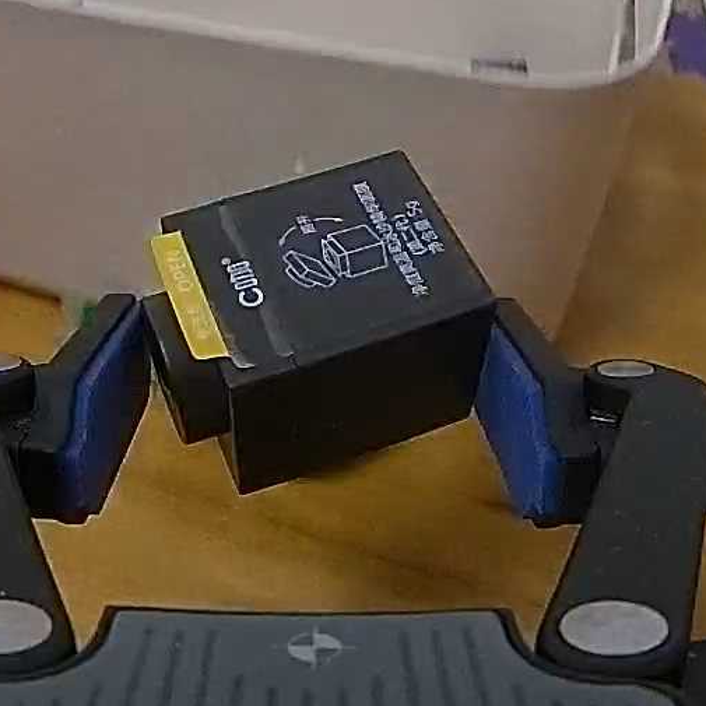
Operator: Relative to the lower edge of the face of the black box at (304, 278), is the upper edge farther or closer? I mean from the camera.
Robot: farther
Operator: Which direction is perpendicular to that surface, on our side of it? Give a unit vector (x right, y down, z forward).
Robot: x=0.04, y=-0.54, z=-0.84
